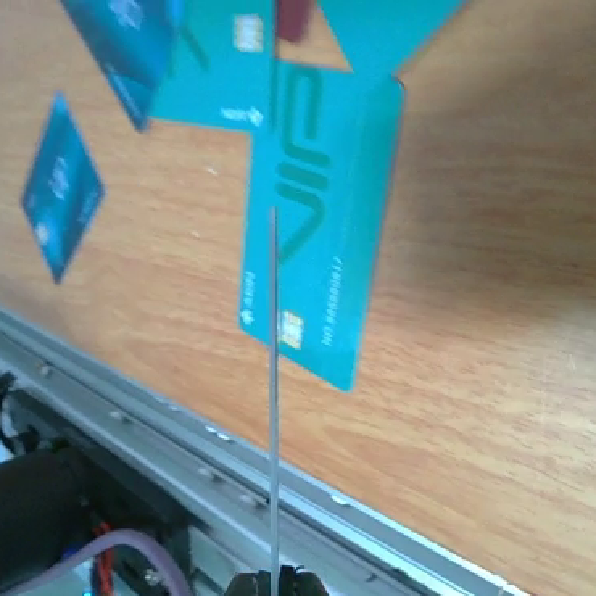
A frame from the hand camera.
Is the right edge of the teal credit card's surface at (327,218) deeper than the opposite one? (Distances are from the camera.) no
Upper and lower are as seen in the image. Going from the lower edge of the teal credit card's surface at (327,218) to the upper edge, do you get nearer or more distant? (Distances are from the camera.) nearer
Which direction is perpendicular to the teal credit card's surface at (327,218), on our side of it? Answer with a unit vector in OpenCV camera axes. [-0.72, 0.19, -0.67]
